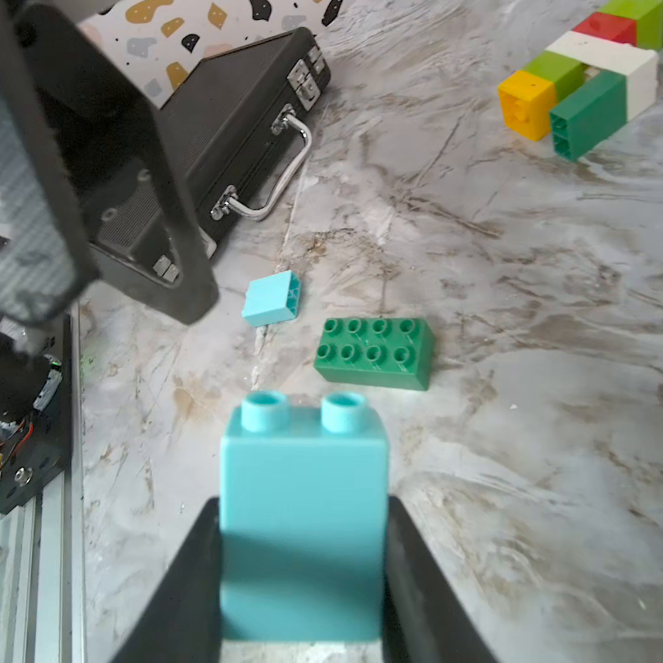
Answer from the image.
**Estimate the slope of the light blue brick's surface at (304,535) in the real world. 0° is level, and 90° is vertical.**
53 degrees

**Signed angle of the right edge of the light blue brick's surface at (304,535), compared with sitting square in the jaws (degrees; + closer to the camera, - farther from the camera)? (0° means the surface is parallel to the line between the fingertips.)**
0

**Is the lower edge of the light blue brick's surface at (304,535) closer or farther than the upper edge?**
farther

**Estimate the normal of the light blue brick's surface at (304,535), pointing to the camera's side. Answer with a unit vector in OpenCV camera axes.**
[0.05, 0.20, -0.98]

